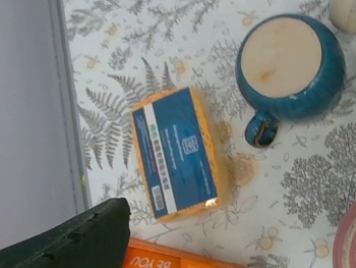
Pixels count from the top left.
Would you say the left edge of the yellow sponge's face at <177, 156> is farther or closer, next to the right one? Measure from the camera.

Farther.

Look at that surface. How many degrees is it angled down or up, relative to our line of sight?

10° up.

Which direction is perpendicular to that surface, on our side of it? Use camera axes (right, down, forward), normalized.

x=-0.46, y=-0.20, z=-0.86

